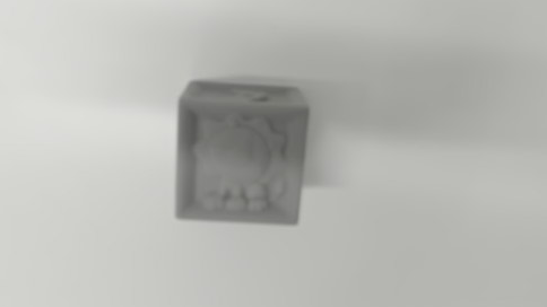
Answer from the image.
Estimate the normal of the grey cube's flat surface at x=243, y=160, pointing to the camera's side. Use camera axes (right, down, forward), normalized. x=0.05, y=0.20, z=-0.98
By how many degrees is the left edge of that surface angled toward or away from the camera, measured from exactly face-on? 0 degrees
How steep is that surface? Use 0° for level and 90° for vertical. 2 degrees
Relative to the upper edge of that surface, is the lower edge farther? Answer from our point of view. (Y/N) Y
